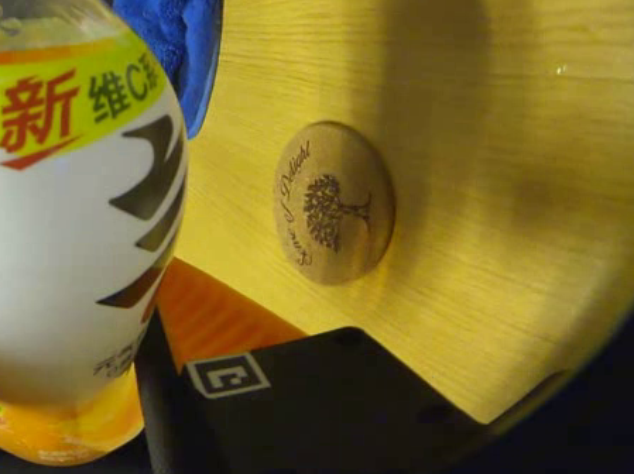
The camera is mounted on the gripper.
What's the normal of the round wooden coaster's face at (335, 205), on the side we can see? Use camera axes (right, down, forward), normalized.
(-0.78, 0.22, -0.58)
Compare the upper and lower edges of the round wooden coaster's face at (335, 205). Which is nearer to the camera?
upper
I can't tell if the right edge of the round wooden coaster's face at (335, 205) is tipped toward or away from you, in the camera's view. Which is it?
toward
